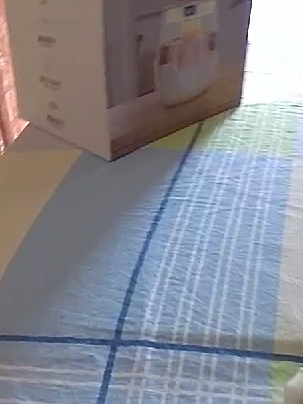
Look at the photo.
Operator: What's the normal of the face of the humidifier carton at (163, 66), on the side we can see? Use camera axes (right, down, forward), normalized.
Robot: [0.65, 0.41, -0.64]
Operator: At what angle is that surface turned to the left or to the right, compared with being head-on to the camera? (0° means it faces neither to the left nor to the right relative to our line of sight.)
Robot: right by 42 deg
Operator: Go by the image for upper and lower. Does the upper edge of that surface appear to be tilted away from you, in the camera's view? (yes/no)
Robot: no
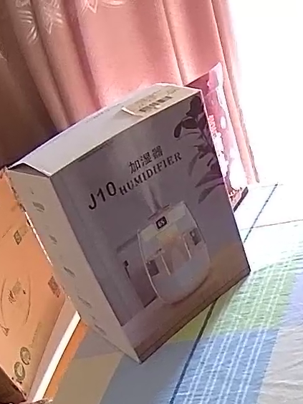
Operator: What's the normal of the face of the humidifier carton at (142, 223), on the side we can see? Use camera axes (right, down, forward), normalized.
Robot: [0.47, 0.14, -0.87]
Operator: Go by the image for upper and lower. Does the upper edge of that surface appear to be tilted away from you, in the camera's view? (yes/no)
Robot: no
